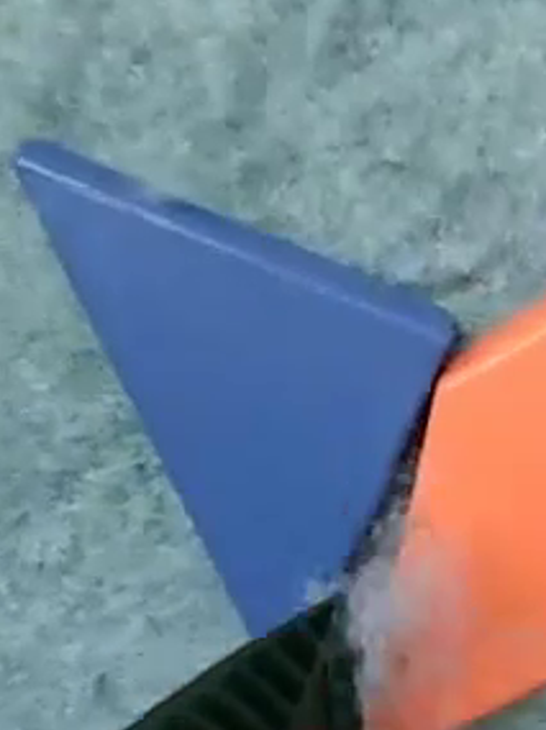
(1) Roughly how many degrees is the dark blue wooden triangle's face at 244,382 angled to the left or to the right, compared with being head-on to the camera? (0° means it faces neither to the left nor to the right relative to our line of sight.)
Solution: 14 degrees to the left.
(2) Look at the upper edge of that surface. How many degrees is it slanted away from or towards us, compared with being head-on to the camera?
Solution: 17 degrees towards us.
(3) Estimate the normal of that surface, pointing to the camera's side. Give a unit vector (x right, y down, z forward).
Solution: [-0.20, 0.27, -0.94]
